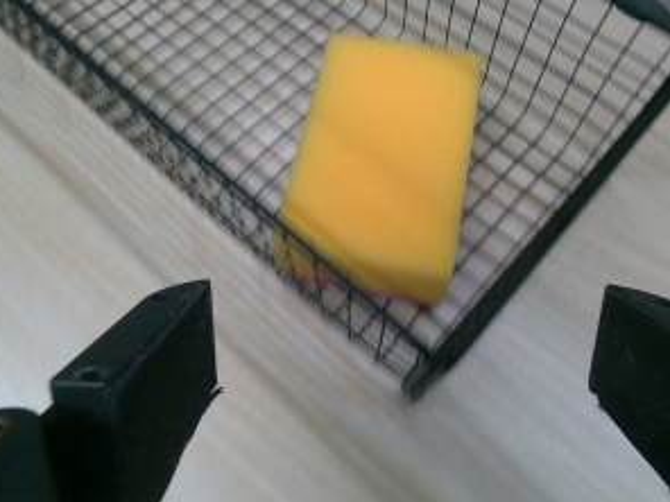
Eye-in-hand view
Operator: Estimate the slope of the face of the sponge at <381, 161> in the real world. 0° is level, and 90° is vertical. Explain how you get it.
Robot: Normal (right, down, forward): (-0.04, -0.39, -0.92)
Up: (-0.02, -0.40, -0.91)
Result: 1°
